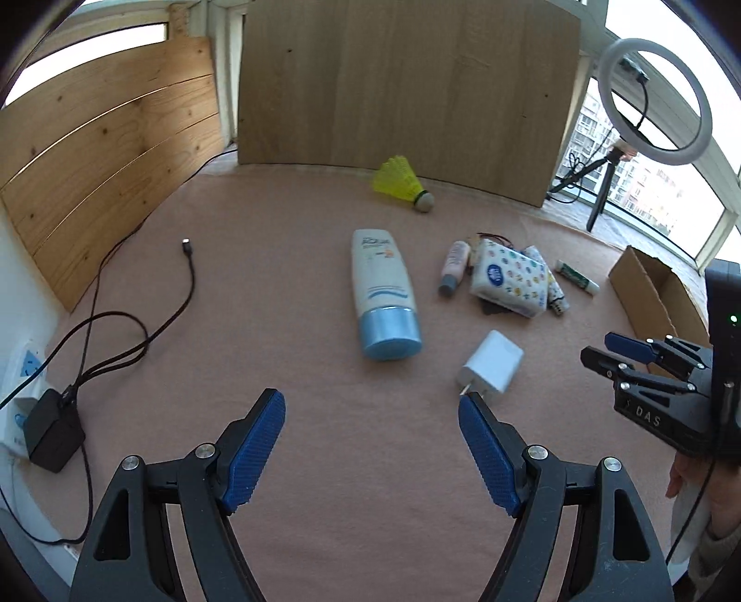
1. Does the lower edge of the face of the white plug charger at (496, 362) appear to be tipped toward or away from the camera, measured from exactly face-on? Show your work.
Normal (right, down, forward): [0.09, -0.65, -0.75]
Result: Toward.
